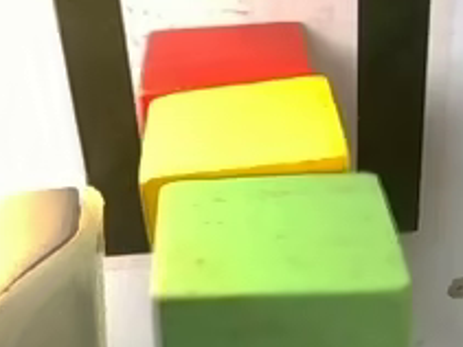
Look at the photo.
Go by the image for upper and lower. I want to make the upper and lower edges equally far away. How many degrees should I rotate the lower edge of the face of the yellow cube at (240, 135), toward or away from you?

turn it away from me by 62 degrees

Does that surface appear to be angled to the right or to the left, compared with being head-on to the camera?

left

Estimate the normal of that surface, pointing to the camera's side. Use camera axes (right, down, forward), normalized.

[-0.11, -0.86, -0.51]

